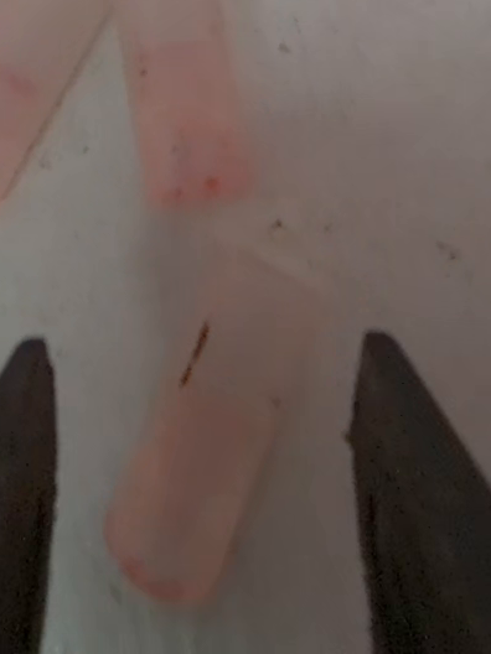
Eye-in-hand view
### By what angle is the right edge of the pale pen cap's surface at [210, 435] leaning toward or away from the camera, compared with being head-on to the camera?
Toward by 8 deg

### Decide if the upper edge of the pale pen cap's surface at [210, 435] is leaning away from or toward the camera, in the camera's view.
Toward

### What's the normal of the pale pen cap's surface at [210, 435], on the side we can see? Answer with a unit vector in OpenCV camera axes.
x=-0.09, y=0.18, z=-0.98

